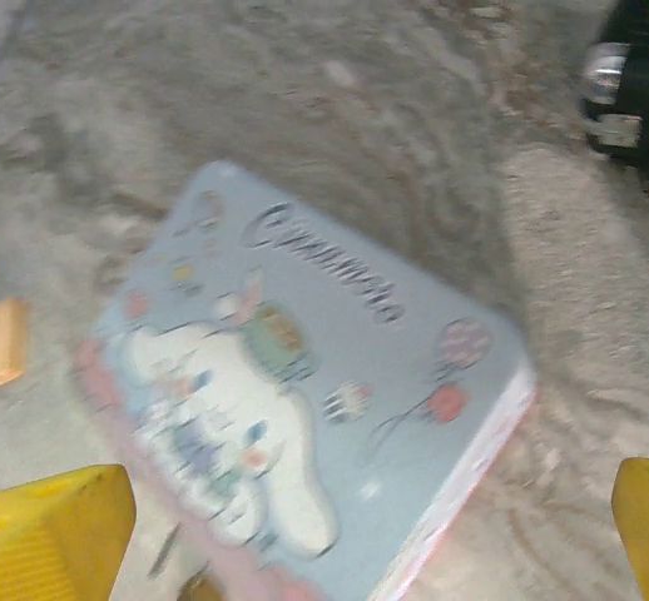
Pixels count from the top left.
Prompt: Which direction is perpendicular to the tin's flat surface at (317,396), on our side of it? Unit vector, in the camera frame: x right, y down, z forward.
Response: [-0.47, -0.27, -0.84]

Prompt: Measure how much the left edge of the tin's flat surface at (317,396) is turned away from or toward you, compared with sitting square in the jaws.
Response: away by 23 deg

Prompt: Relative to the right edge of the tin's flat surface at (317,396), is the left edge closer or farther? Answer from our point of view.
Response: farther

